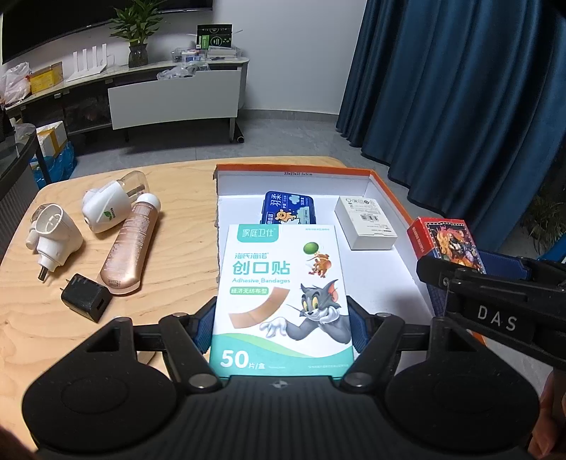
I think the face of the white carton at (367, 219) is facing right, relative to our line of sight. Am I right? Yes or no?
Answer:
Yes
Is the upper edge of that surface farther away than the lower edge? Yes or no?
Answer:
Yes
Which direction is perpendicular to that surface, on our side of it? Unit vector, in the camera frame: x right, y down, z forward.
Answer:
x=0.15, y=-0.73, z=-0.67
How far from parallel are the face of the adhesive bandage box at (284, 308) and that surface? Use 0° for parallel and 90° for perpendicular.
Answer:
9 degrees
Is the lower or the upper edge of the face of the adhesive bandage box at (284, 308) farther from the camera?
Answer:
The upper edge
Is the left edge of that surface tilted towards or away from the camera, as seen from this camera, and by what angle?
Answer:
1 degree towards the camera
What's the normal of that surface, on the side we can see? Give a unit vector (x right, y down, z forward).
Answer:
x=0.01, y=-0.70, z=-0.72
